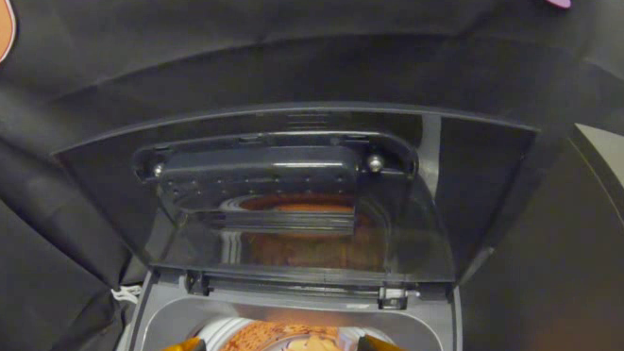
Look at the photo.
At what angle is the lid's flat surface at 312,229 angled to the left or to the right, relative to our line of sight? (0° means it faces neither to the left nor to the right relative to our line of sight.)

left by 7 degrees

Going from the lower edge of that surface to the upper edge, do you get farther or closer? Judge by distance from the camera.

closer

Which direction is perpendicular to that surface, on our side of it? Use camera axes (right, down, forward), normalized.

x=-0.08, y=0.62, z=-0.78

